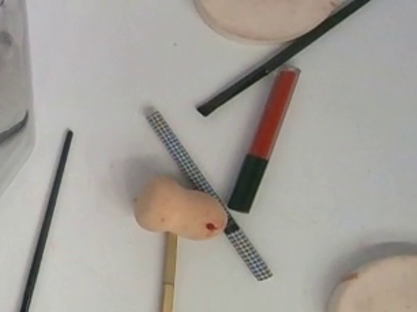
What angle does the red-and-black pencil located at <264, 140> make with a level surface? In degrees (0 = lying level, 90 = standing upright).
1 degree
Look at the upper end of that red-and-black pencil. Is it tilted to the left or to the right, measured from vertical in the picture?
right
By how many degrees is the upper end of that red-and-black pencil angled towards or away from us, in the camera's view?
away by 14 degrees
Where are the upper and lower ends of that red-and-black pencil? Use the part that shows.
<293, 67> and <237, 211>
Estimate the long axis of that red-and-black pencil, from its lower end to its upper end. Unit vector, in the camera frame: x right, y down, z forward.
[0.31, -0.93, 0.21]
